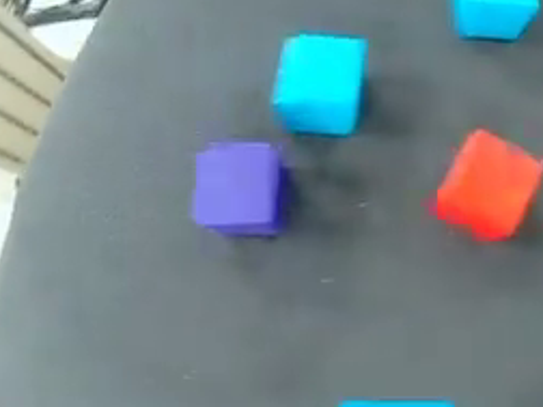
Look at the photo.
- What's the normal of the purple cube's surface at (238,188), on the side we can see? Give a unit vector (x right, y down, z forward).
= x=-0.19, y=-0.20, z=-0.96
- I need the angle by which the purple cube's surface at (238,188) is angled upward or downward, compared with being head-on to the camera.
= up by 14°
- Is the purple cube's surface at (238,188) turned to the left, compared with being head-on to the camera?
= yes
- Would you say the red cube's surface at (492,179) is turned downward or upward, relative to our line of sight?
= up
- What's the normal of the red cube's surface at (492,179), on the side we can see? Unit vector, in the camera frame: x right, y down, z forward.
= x=-0.21, y=-0.20, z=-0.96
